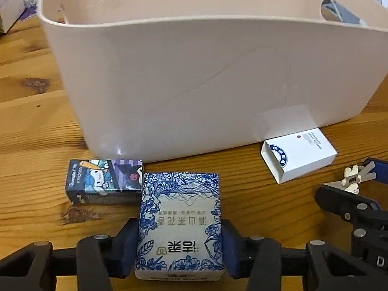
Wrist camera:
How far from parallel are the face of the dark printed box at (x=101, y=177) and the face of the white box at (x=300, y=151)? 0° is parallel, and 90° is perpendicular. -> 4°
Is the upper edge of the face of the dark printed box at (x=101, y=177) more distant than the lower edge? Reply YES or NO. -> YES
